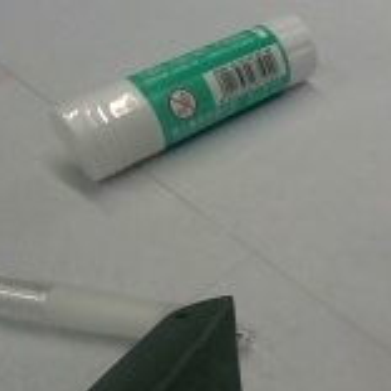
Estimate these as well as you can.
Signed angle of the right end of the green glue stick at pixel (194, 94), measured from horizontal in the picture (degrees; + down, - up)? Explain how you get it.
Ends: right (311, 39); left (71, 153)
Result: -25
